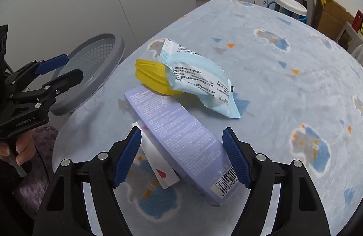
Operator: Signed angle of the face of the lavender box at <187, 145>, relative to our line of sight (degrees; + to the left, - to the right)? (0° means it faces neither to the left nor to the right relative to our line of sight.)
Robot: -6
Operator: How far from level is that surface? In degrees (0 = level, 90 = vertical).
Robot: 15 degrees
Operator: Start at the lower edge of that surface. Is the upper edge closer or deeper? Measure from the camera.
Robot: Deeper
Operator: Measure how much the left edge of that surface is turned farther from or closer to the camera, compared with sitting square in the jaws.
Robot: 4 degrees closer
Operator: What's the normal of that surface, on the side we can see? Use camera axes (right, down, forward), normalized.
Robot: [0.06, -0.56, -0.83]
